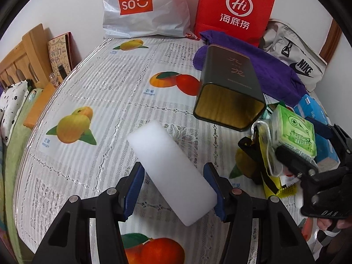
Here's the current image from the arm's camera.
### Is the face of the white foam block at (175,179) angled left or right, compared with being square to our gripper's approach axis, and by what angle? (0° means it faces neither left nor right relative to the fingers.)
0°

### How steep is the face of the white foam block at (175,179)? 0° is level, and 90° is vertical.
9°

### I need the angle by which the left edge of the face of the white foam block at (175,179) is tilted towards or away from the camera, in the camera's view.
2° towards

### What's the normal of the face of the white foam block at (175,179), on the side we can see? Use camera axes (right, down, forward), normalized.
(0.03, -0.38, -0.92)

